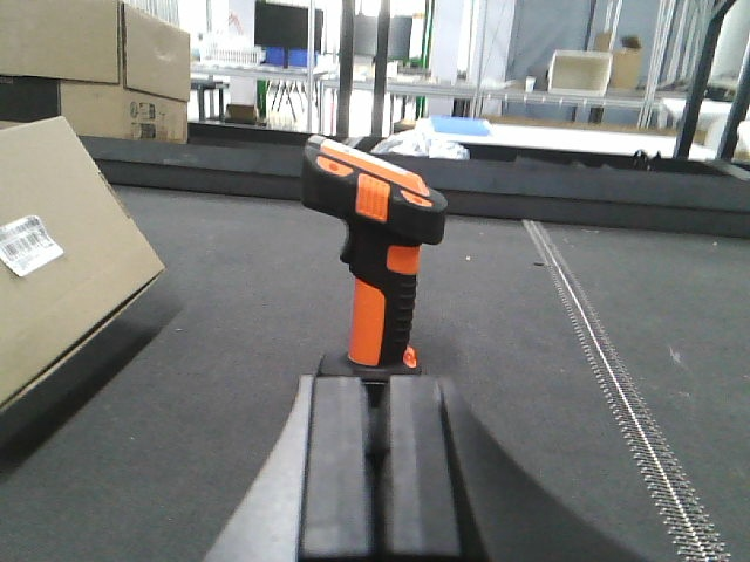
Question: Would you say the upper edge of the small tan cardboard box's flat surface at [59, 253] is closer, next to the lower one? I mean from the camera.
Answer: no

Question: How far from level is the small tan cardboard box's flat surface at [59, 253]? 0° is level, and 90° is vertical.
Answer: 61 deg

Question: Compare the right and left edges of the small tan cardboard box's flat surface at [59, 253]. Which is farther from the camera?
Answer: right

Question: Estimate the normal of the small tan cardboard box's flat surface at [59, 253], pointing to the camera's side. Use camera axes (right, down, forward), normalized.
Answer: (0.89, -0.36, -0.29)

